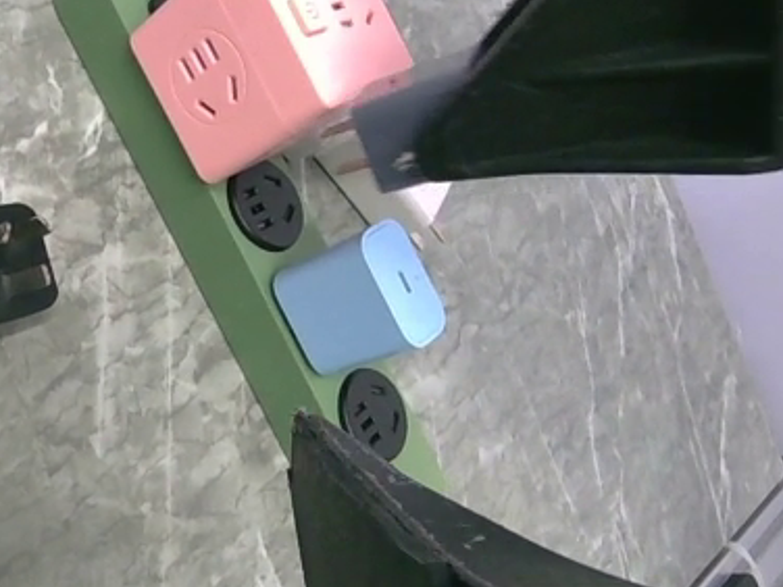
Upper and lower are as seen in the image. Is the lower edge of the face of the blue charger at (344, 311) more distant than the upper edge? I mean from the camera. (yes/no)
yes

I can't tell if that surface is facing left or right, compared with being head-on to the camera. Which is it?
left

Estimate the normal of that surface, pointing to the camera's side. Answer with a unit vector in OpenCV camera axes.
[-0.47, 0.32, -0.82]

